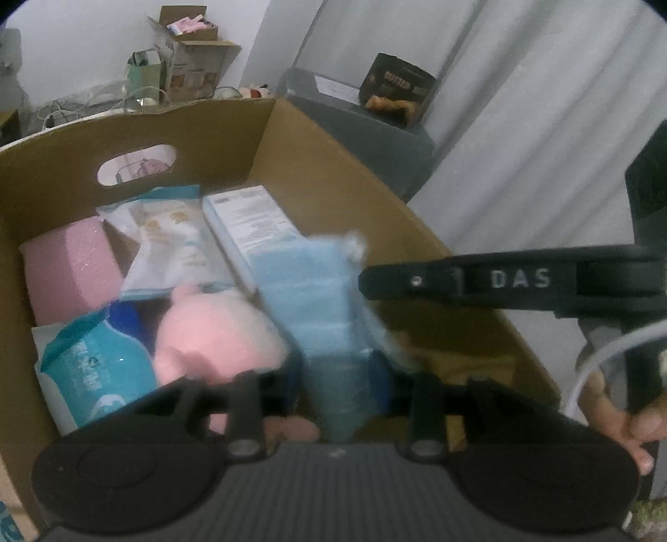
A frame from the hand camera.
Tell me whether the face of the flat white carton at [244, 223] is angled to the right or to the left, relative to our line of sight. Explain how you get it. Normal (right, down, forward): [0.39, -0.58, -0.72]
Result: Right.
